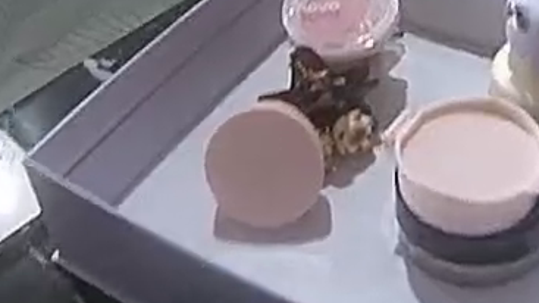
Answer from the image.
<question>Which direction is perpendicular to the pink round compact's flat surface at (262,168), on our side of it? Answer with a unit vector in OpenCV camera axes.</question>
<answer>(-0.14, 0.20, -0.97)</answer>
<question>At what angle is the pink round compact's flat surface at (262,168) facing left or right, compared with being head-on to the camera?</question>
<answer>8° left</answer>
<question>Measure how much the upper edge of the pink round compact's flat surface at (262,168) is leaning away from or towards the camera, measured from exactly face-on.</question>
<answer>13° towards</answer>
